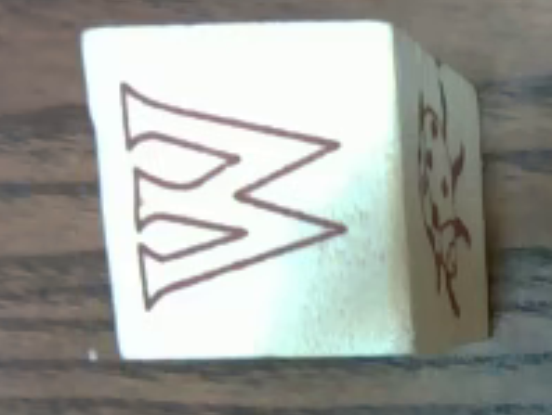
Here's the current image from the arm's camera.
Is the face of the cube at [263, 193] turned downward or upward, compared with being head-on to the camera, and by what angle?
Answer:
Up by 6°.
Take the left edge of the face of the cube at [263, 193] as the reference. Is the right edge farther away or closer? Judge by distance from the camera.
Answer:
Closer.
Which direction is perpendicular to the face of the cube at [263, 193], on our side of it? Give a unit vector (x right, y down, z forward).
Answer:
(-0.44, -0.08, -0.89)
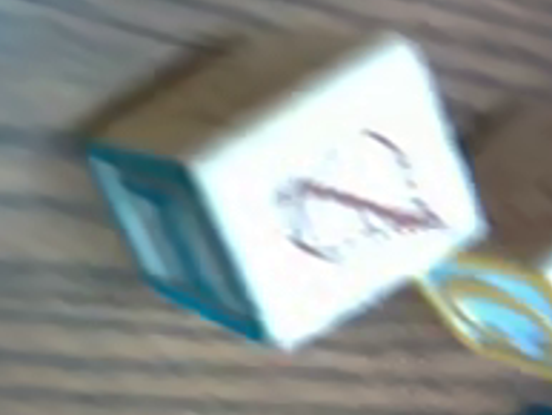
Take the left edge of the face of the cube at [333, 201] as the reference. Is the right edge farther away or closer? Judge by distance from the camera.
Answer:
Farther away.
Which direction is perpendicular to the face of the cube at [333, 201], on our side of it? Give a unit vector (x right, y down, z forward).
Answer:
(0.57, 0.16, -0.80)
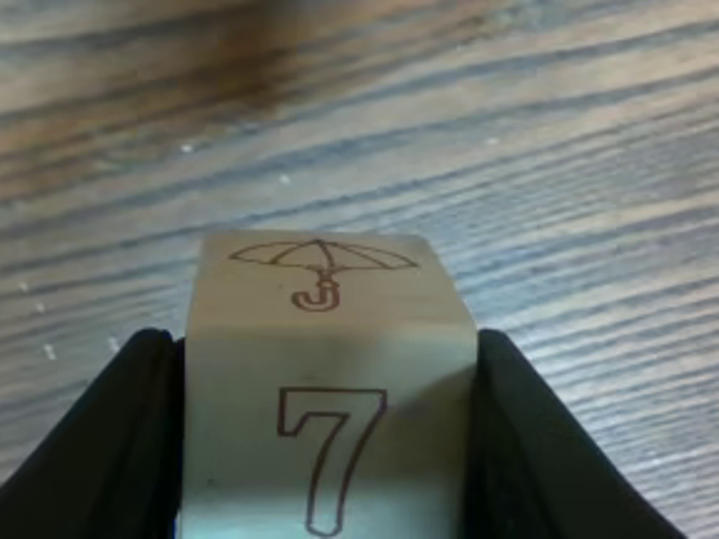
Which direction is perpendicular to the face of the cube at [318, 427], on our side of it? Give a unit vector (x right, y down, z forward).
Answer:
(0.13, 0.30, -0.95)
